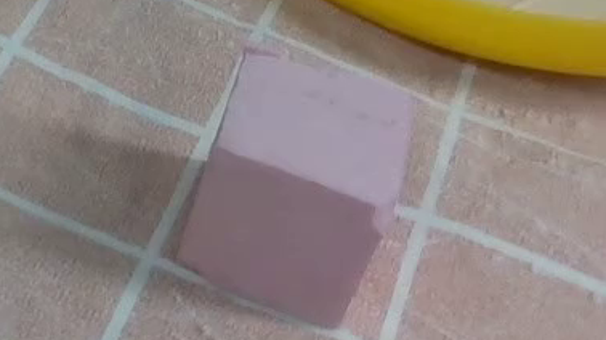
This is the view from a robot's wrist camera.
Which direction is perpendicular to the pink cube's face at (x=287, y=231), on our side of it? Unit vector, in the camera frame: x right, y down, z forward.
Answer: (-0.20, 0.61, -0.76)
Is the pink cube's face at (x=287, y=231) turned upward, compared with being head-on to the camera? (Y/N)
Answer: N
